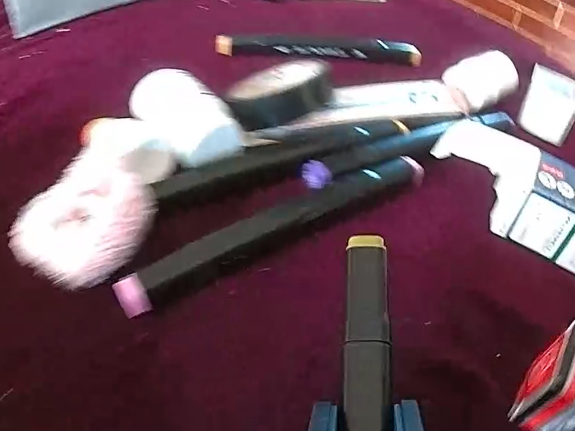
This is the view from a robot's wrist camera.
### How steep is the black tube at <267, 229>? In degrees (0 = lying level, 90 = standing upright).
0 degrees

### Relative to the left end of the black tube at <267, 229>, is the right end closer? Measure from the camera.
No

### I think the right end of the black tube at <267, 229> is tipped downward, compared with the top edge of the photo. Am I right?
No

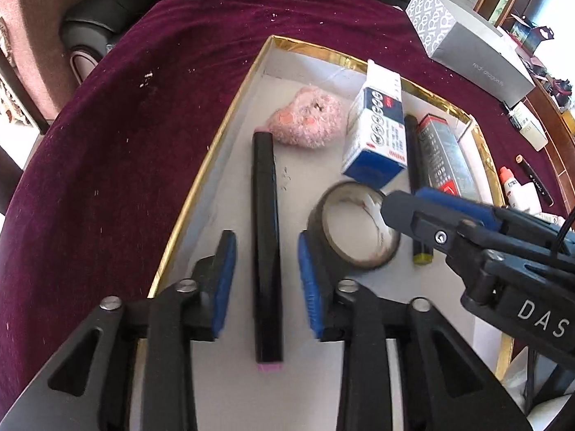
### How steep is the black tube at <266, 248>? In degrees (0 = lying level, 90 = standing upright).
1 degree

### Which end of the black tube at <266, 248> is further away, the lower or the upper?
Upper

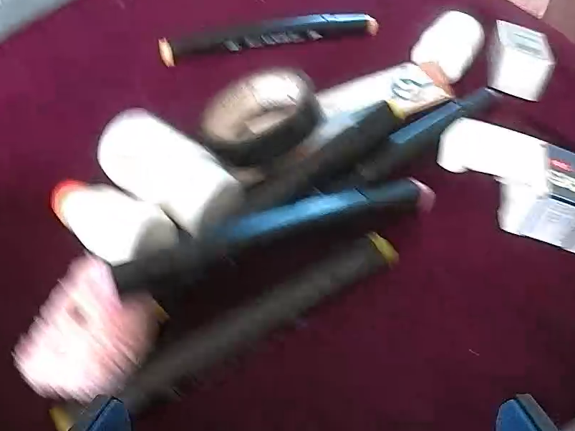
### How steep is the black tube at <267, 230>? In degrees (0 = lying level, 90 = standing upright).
5 degrees

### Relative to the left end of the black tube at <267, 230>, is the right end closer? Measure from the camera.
No

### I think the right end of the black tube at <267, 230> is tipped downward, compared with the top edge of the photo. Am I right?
No

